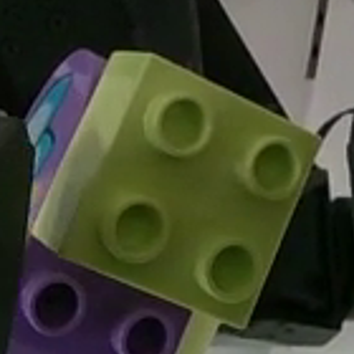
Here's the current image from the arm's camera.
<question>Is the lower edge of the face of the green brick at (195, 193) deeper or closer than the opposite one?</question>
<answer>Deeper</answer>
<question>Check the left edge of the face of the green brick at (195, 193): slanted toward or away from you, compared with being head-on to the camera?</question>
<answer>Toward me</answer>
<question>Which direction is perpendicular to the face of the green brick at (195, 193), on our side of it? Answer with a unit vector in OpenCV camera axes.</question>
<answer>(0.16, 0.23, -0.96)</answer>
